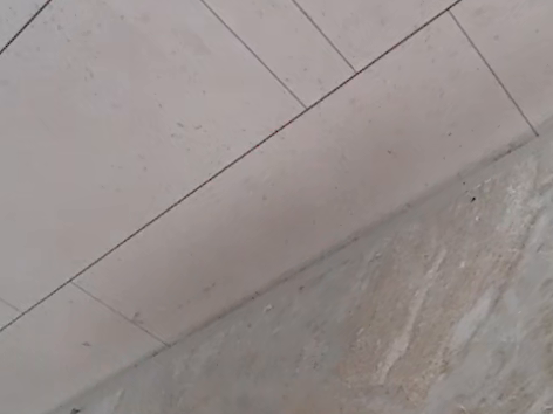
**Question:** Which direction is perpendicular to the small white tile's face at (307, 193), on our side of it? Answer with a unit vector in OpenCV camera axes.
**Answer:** x=-0.16, y=0.68, z=-0.71

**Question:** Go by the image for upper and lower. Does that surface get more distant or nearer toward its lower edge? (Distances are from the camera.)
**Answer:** more distant

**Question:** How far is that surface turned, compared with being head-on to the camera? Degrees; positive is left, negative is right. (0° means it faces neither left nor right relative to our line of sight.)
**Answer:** 11

